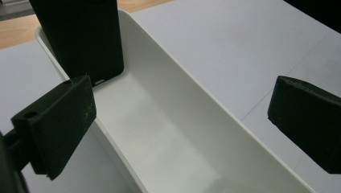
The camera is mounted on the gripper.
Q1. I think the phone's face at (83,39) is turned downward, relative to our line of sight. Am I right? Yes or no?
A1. Yes

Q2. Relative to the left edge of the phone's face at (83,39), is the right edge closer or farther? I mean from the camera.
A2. Farther

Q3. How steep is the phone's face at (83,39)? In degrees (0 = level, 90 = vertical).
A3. 84 deg

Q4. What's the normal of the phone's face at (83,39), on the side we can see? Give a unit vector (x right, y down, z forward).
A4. x=0.65, y=0.64, z=-0.42

